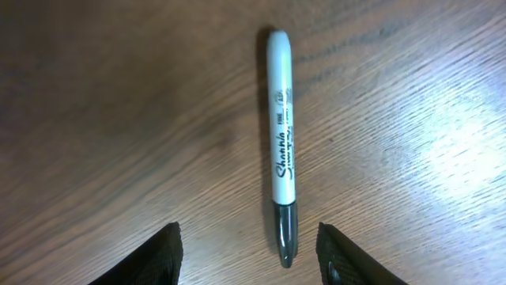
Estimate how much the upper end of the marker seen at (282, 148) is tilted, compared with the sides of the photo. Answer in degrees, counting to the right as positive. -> -2
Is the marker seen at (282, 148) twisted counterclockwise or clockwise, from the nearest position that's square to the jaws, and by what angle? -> counterclockwise by 5 deg
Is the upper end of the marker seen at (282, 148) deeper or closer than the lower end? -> closer
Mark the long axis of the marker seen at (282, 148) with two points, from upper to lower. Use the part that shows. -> (277, 30) and (287, 267)
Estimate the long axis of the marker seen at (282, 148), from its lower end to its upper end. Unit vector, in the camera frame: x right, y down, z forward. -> x=-0.08, y=-0.93, z=-0.36
